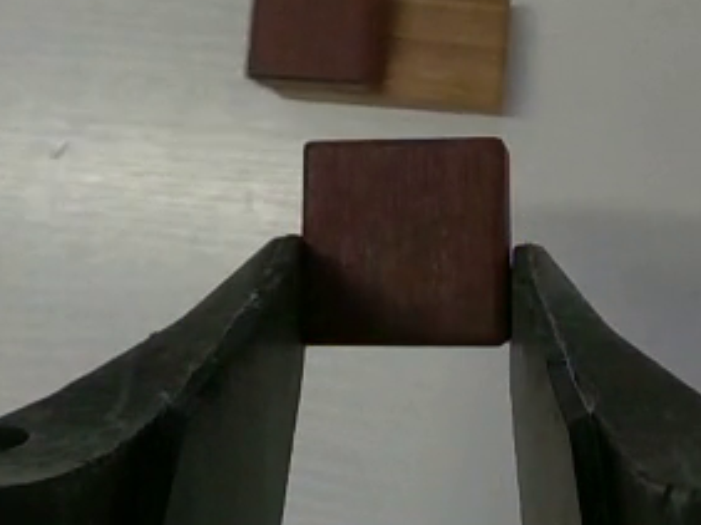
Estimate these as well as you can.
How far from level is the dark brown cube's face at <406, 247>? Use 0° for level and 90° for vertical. 6 degrees
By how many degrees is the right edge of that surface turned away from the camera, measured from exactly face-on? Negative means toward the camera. -7
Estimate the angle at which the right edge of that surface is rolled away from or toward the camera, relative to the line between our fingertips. 5 degrees toward
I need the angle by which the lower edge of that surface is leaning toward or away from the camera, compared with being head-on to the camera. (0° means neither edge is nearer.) 6 degrees toward
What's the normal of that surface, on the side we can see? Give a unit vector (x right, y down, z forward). (-0.18, -0.08, -0.98)
